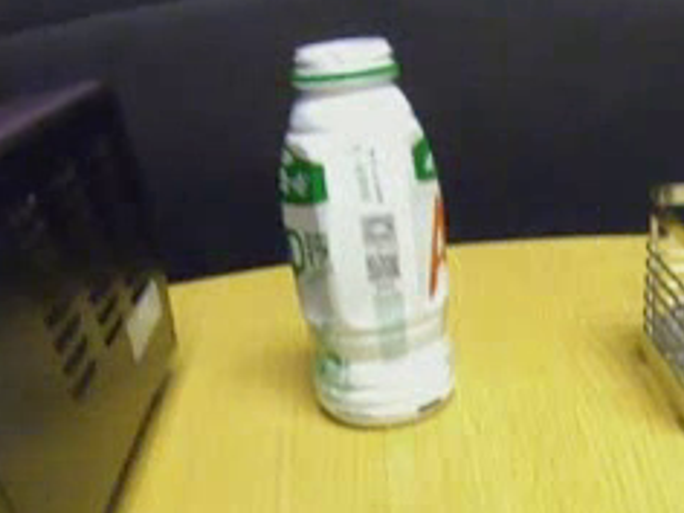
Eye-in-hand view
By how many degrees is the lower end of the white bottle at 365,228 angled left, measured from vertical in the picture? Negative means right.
-6
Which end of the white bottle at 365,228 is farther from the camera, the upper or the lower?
Lower
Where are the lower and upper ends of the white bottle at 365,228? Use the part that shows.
390,426 and 346,37
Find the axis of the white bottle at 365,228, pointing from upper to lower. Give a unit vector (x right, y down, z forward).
x=0.13, y=0.95, z=0.29
